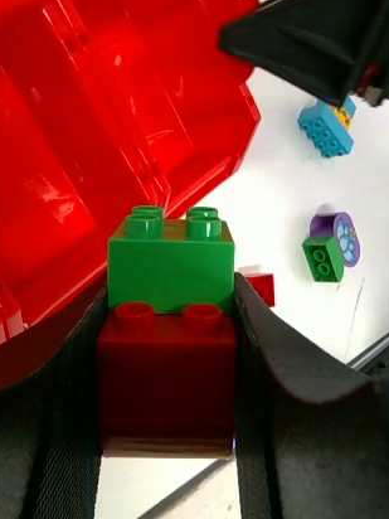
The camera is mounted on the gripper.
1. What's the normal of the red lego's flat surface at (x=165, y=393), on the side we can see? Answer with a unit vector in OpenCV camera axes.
[-0.04, 0.24, -0.97]
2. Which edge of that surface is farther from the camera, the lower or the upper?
Lower
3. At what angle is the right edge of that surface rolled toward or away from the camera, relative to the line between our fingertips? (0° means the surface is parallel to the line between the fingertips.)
2° toward
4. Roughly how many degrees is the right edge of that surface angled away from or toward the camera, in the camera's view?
6° toward
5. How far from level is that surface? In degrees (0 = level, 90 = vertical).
45°
